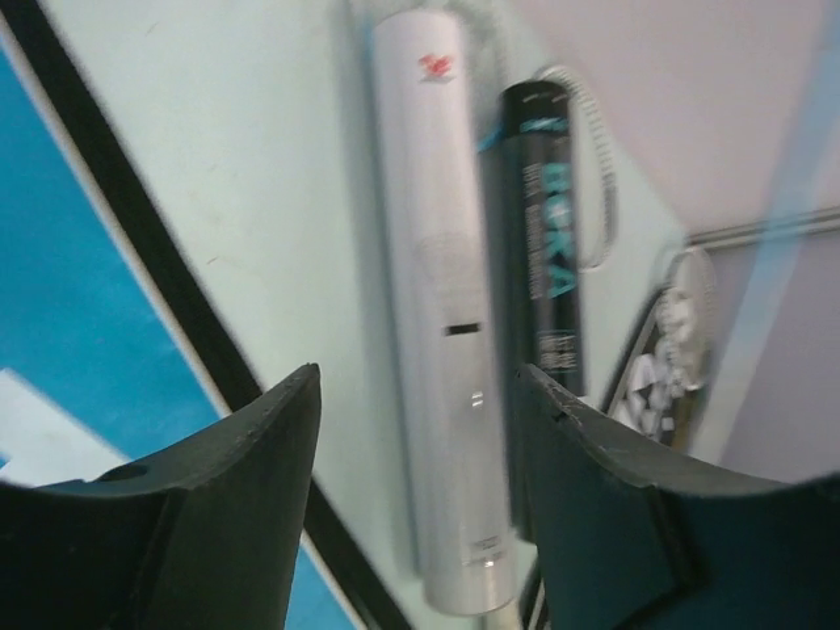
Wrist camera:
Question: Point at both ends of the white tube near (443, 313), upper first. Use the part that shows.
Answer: (413, 10) and (471, 615)

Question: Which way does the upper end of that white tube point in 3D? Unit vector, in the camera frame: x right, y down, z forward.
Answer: [-0.10, -1.00, 0.00]

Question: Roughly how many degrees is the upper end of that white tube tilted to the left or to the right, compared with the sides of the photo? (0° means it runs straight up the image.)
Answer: 5 deg to the left

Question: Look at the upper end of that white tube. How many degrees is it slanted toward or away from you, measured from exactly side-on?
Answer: 1 deg toward me

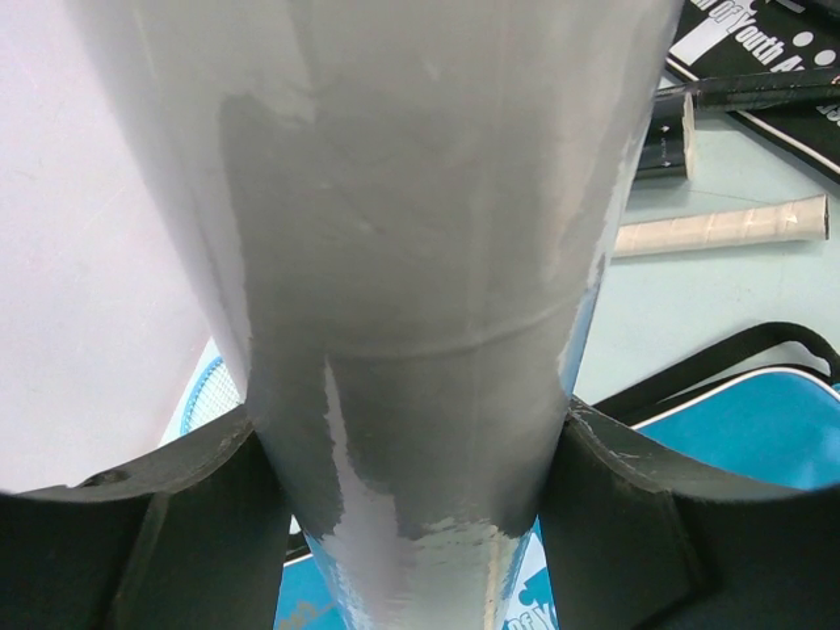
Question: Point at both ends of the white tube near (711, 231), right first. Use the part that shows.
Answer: (828, 217) and (613, 242)

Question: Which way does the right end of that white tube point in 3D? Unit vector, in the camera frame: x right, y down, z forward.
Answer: [0.79, -0.04, -0.62]

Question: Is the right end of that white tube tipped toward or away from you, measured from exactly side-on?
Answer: toward me

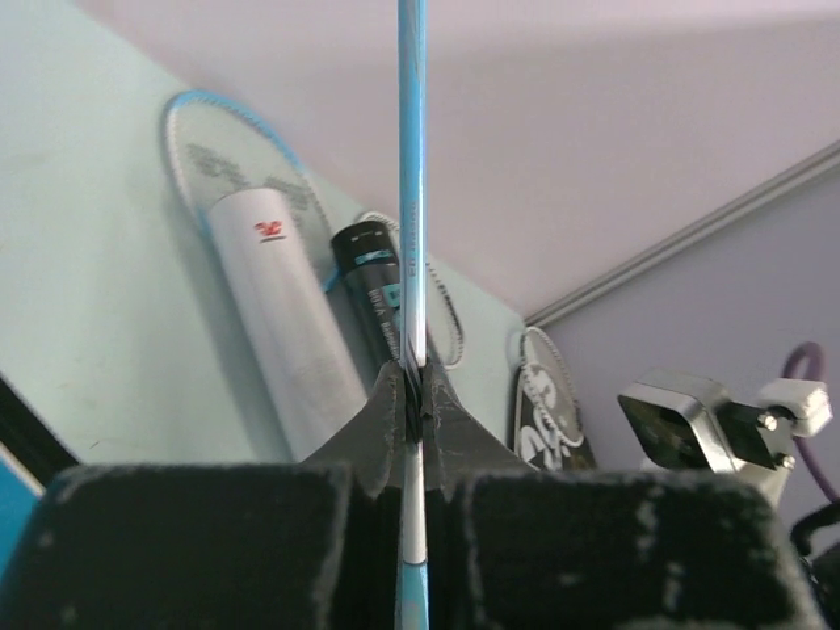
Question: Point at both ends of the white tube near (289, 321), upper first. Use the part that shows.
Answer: (241, 191) and (336, 445)

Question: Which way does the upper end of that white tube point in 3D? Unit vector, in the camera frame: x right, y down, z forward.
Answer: [-0.39, -0.90, 0.19]

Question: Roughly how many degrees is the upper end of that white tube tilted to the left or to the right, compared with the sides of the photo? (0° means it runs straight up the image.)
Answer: 21 deg to the left

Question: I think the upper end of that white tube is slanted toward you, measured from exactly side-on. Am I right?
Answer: no

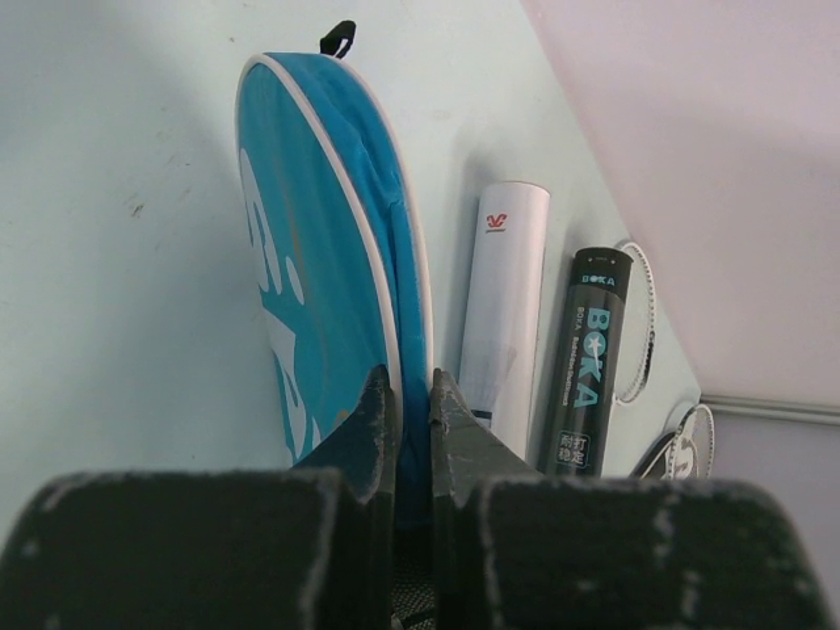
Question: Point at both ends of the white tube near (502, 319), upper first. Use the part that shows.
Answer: (512, 181) and (491, 455)

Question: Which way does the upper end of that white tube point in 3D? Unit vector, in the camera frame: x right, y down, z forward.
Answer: [0.09, -0.99, 0.11]

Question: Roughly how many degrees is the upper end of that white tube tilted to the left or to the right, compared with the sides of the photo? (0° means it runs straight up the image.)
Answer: 4 deg to the right

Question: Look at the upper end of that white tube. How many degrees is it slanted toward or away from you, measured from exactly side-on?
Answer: 7 deg away from me

